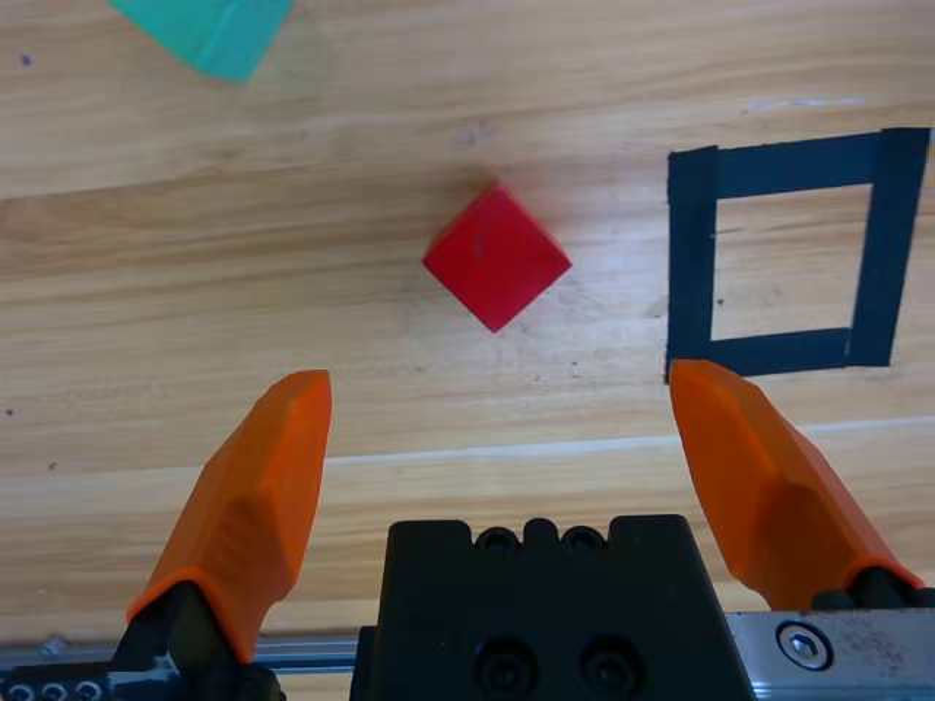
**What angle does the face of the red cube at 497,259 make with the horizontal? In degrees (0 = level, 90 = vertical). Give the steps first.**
Normal (right, down, forward): x=-0.05, y=0.36, z=-0.93
Up: x=-0.04, y=0.34, z=-0.94
Result: 1°.

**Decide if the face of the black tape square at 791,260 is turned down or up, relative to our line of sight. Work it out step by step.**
Normal (right, down, forward): x=-0.04, y=0.35, z=-0.94
Result: Down.

